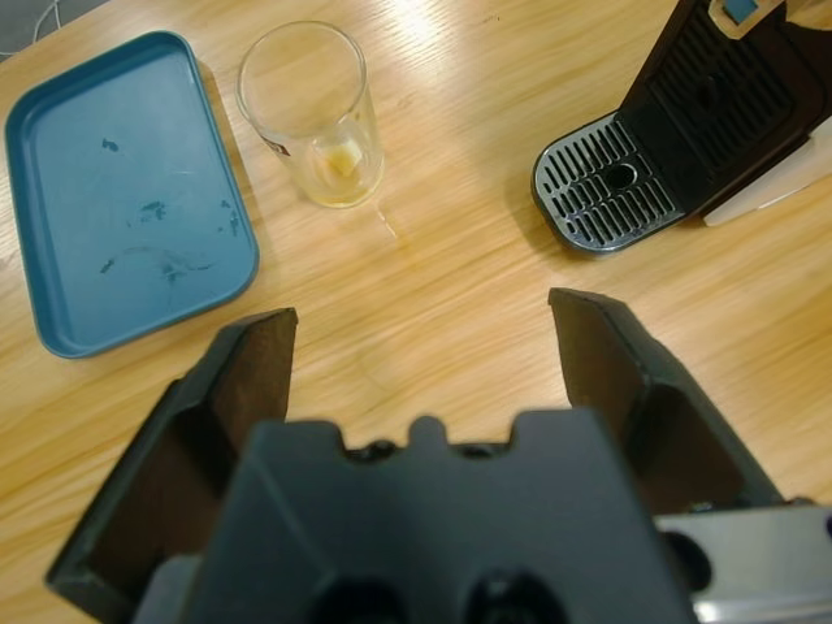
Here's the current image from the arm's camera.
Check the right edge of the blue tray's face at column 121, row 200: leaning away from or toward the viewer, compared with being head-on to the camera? toward
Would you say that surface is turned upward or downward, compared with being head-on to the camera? up
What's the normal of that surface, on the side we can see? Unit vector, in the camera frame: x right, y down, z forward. [-0.08, -0.20, -0.98]
